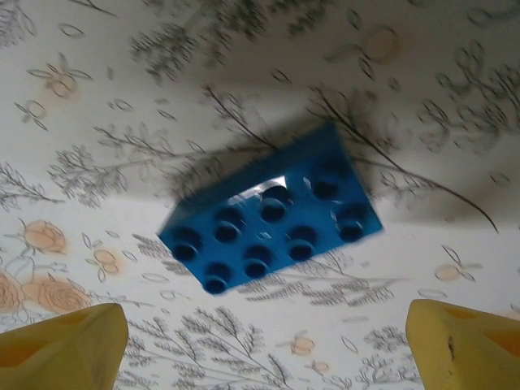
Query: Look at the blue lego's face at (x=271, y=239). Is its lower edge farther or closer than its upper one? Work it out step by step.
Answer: Normal (right, down, forward): [-0.12, 0.48, -0.87]
Result: Farther
